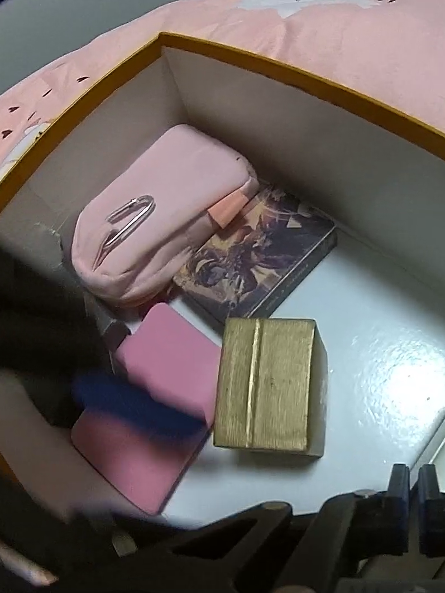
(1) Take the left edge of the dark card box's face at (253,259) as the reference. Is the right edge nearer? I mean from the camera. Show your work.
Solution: Normal (right, down, forward): (-0.31, -0.40, -0.86)
Result: yes
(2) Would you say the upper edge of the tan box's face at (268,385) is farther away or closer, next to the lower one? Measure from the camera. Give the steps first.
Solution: Normal (right, down, forward): (-0.32, -0.41, -0.85)
Result: farther away
